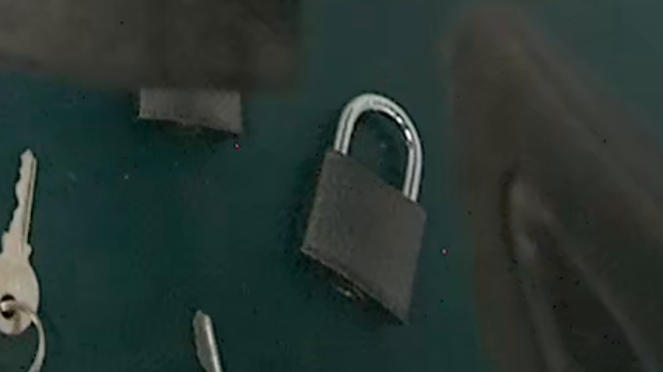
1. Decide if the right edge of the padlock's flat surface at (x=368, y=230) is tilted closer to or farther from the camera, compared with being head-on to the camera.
farther from the camera
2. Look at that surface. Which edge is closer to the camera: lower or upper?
the lower edge
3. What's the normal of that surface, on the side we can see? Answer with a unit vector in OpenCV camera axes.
(0.43, -0.19, -0.88)
